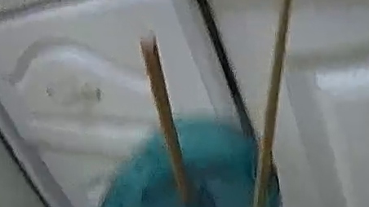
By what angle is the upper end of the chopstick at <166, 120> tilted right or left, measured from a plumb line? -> 12 degrees right
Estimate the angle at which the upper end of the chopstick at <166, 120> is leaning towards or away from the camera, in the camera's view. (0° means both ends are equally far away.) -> 5 degrees towards
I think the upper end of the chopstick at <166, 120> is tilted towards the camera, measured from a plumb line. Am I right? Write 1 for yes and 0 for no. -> 0
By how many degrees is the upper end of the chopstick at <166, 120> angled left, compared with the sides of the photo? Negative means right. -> 14
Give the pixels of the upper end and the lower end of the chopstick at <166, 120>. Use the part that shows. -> <147, 37> and <187, 204>
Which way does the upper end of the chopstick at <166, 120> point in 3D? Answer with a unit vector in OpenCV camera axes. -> (-0.23, -0.97, -0.07)
